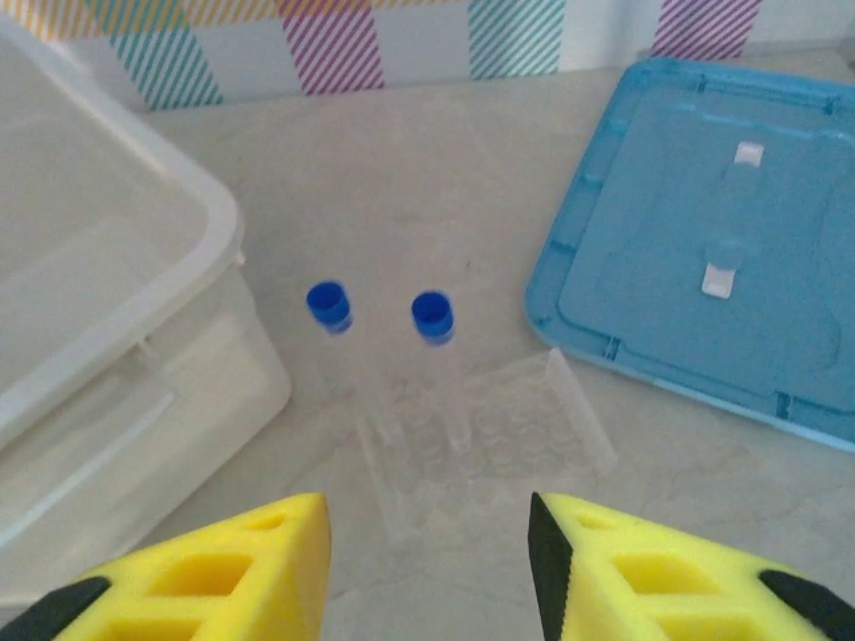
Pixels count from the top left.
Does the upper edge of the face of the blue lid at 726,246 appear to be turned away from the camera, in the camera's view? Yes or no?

yes

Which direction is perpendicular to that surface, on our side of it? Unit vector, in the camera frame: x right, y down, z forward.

(-0.10, -0.52, -0.85)

